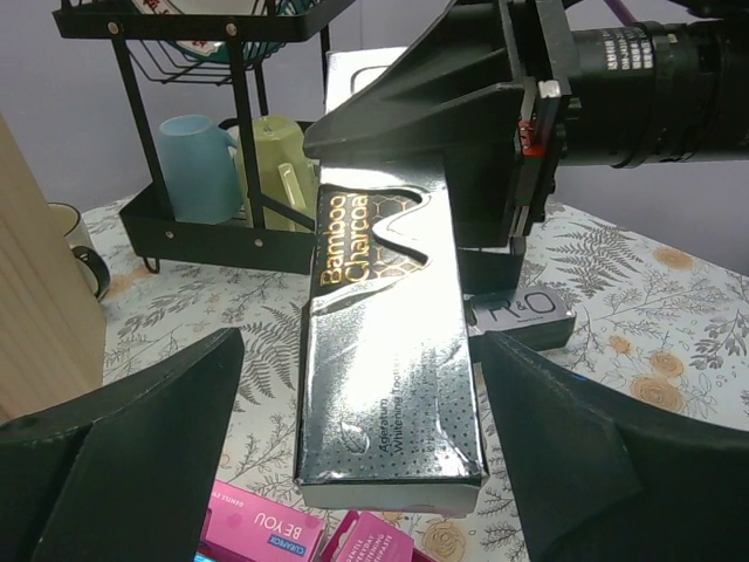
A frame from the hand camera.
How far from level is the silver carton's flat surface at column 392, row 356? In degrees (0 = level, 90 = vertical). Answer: 17 degrees.
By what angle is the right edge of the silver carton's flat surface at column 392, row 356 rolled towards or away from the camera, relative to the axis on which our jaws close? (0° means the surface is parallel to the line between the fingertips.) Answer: Towards by 7 degrees.
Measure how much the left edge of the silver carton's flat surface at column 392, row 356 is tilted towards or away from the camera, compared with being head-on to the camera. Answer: Away by 5 degrees.
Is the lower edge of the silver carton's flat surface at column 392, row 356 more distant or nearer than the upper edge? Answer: Nearer.
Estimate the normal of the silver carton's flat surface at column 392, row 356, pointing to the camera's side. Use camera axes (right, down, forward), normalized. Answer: (-0.11, -0.56, -0.82)
